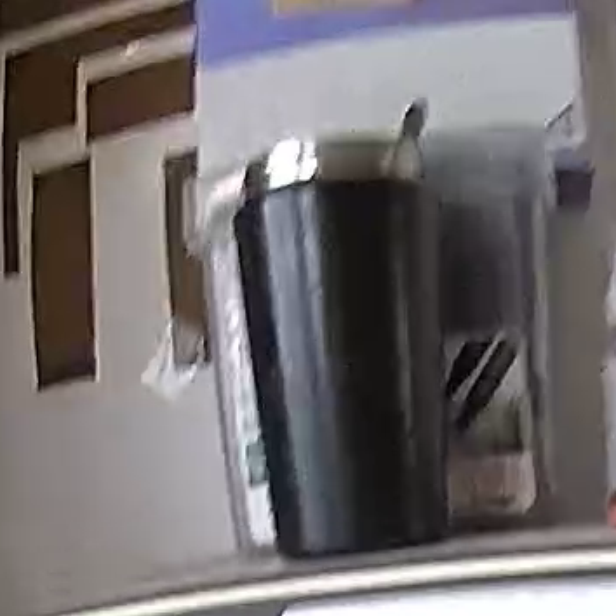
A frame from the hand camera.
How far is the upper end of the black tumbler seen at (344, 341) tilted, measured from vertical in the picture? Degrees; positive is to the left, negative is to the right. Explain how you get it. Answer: Ends: upper (329, 135); lower (363, 551)
Result: 5
